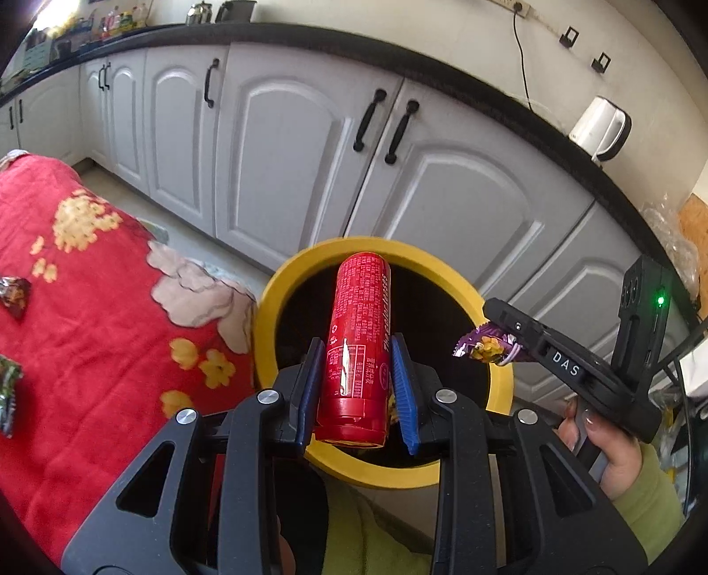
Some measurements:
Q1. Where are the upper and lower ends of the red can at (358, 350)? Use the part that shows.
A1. (366, 252) and (349, 446)

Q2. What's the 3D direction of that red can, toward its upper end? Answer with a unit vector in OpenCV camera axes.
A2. [0.09, -0.79, 0.60]

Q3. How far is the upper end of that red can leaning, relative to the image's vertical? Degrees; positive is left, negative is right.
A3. -5

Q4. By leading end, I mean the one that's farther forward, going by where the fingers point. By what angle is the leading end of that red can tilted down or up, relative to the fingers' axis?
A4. 36 deg up

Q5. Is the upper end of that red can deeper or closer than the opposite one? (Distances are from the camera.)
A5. deeper

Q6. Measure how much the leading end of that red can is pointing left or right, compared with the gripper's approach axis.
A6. 6 deg right

